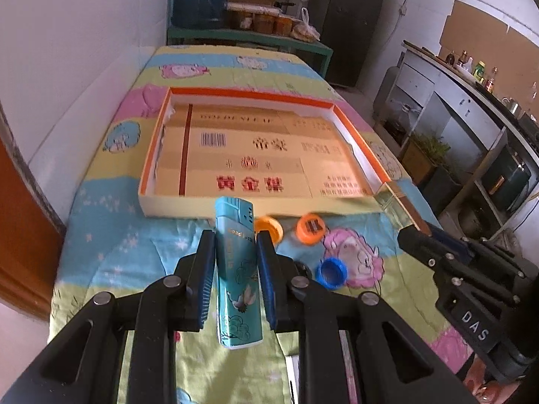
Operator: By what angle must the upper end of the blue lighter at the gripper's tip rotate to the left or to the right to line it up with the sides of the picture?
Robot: turn it to the right by 2 deg
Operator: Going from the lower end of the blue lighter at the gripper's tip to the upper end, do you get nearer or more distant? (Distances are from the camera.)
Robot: more distant
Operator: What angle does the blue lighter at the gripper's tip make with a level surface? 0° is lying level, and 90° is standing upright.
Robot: 13 deg
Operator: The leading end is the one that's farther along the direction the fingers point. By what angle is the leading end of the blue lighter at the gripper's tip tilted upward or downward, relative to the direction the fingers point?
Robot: upward by 44 deg
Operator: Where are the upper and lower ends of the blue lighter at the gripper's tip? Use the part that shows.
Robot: (234, 196) and (239, 348)
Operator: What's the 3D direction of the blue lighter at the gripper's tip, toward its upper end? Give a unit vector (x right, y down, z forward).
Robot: [-0.10, -0.91, 0.41]
